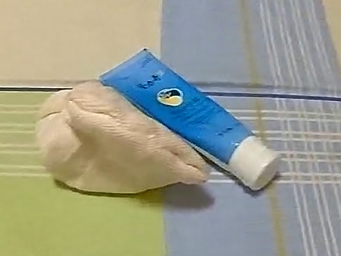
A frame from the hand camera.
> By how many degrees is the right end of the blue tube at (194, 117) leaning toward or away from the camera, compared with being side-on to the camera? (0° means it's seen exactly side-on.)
Toward by 35 degrees
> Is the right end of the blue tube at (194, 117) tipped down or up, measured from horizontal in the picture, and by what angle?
Down by 37 degrees
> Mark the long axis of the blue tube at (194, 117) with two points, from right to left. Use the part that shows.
(272, 178) and (114, 57)
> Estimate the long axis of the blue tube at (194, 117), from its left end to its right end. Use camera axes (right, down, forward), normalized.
[0.63, 0.52, -0.57]
